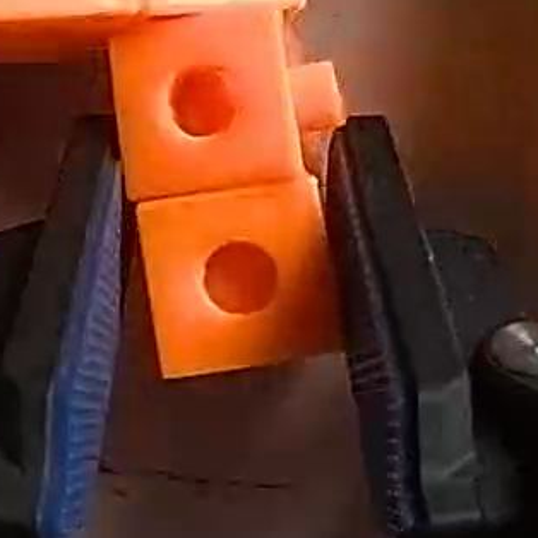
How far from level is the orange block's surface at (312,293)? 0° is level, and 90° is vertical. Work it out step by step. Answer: Normal (right, down, forward): x=0.09, y=0.04, z=-1.00
Up: x=-0.13, y=-0.09, z=-0.99
Result: 15 degrees
